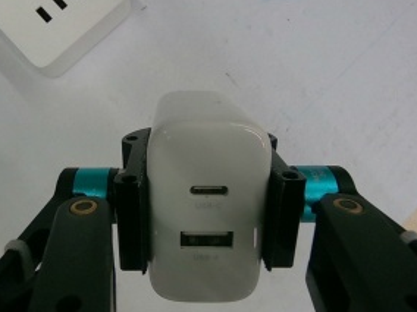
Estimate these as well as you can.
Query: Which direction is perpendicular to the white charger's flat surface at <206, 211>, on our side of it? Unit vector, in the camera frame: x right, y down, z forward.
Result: x=0.11, y=0.32, z=-0.94
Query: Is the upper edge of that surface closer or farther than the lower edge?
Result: closer
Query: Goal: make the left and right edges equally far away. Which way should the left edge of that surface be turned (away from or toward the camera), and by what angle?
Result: turn it 6 degrees away from the camera
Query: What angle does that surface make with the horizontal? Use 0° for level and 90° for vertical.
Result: 17 degrees
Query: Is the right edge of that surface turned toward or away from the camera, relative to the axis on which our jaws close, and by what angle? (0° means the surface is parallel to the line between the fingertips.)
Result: 2 degrees toward the camera
